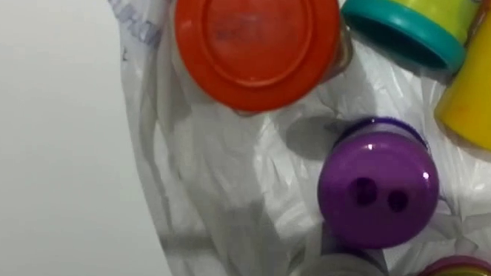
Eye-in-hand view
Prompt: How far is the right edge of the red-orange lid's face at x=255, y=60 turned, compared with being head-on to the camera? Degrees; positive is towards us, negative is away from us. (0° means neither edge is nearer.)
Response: 8

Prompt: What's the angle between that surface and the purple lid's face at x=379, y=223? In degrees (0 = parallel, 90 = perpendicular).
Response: 3°

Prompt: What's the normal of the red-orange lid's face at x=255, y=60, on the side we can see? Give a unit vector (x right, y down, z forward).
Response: x=-0.15, y=0.14, z=-0.98

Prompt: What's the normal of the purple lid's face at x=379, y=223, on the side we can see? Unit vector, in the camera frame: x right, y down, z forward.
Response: x=-0.20, y=0.13, z=-0.97

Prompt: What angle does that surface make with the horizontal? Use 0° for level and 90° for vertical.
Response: 2°

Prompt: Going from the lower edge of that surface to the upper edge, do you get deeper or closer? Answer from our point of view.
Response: closer

